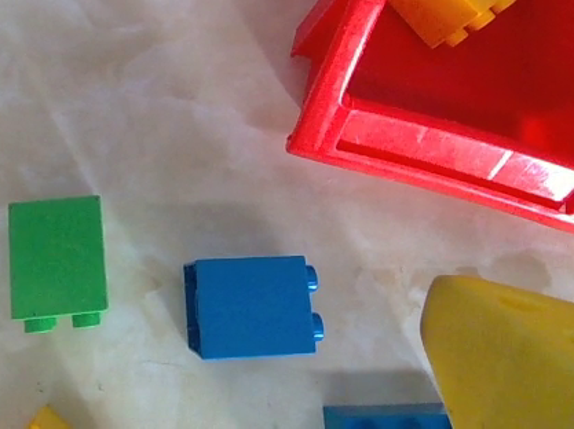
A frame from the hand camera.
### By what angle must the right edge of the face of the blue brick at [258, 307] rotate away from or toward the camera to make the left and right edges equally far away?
turn it toward the camera by 14°

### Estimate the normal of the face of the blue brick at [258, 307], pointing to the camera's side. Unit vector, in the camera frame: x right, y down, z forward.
x=0.30, y=-0.14, z=-0.94

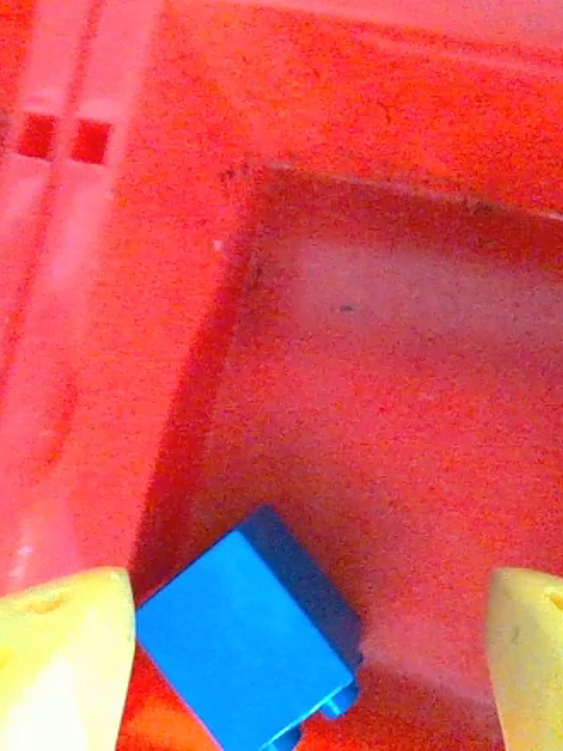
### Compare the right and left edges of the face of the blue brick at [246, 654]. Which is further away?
left

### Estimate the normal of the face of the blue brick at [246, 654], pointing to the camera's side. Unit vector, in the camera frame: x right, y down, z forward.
x=-0.17, y=-0.04, z=-0.98

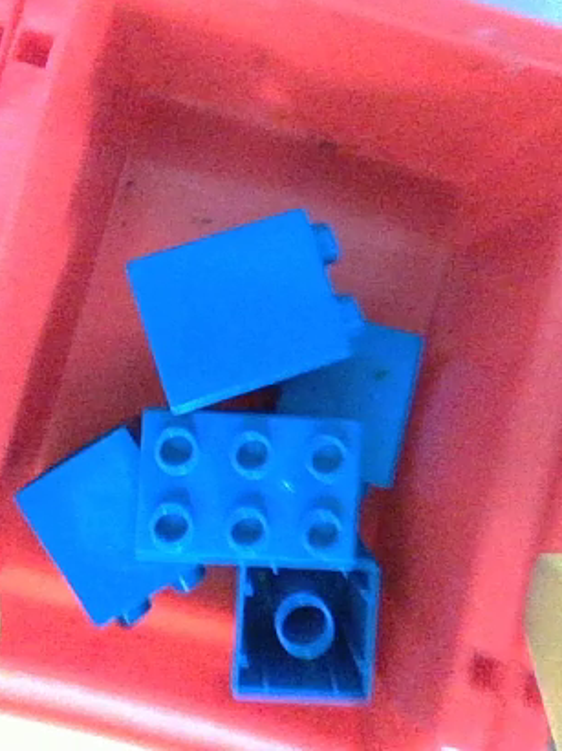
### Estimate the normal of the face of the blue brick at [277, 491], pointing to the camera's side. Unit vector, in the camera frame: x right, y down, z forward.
x=0.08, y=0.01, z=-1.00

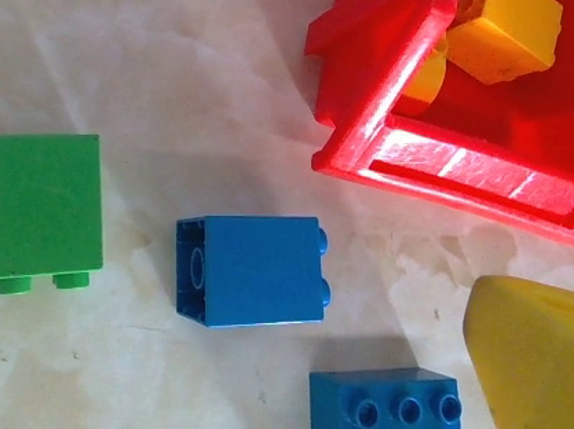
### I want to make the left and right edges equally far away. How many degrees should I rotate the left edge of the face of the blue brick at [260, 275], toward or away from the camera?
turn it away from the camera by 24°

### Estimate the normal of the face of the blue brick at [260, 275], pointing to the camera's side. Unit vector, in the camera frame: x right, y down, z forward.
x=0.45, y=-0.06, z=-0.89

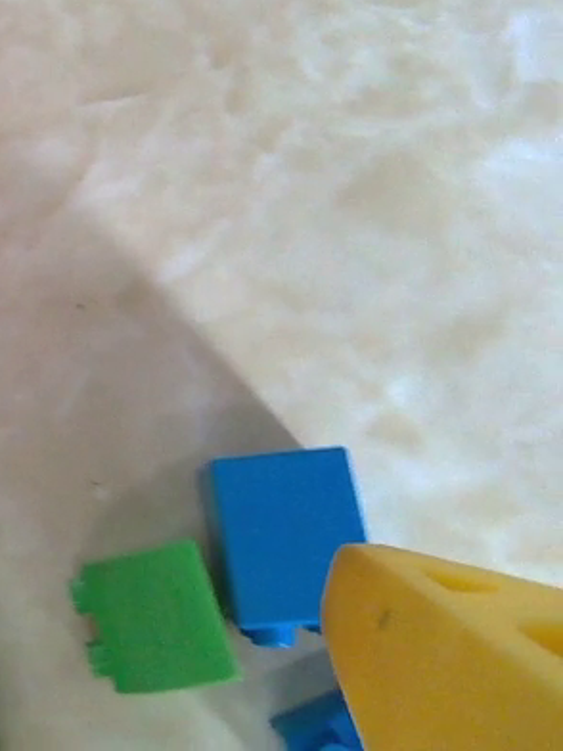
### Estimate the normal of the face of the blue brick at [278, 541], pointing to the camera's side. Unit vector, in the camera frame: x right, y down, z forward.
x=0.22, y=-0.22, z=-0.95

